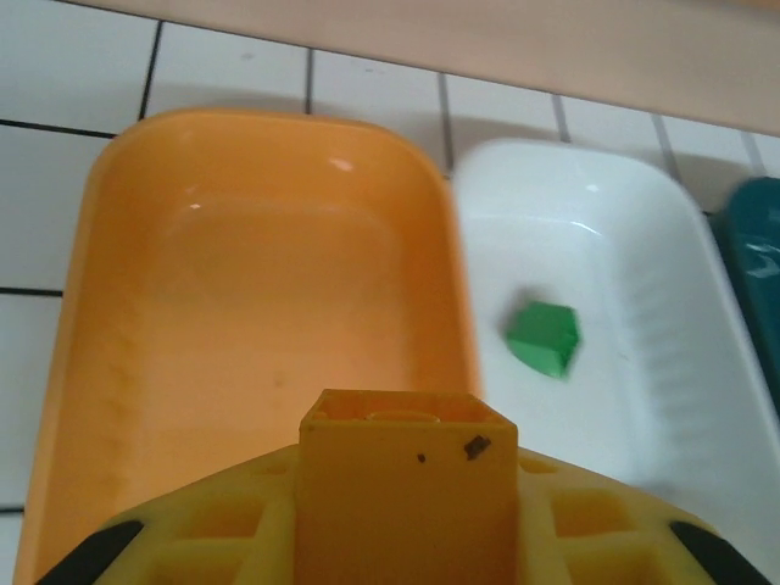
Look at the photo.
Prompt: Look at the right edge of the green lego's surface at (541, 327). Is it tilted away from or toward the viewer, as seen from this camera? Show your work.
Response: Normal (right, down, forward): (-0.39, -0.59, -0.70)
Result: Toward

